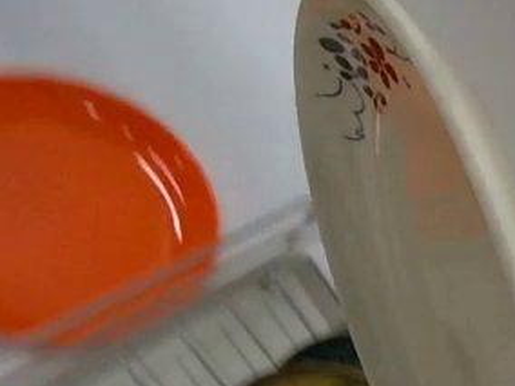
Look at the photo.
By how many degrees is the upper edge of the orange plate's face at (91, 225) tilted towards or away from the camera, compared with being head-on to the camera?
22 degrees away
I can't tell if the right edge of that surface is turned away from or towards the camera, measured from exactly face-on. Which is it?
away
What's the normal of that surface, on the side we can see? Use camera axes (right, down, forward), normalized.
x=0.34, y=-0.40, z=-0.85
